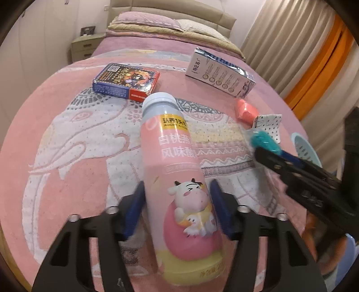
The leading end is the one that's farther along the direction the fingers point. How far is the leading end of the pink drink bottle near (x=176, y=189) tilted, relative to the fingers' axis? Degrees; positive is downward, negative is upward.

-43

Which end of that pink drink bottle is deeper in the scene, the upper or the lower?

Upper.

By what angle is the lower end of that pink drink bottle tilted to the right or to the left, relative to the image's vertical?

12° right.

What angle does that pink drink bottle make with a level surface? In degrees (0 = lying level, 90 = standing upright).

5°.

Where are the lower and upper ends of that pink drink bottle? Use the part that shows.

(x=197, y=284) and (x=158, y=92)

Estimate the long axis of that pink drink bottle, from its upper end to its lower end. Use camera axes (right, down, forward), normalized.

(0.20, 0.82, -0.54)

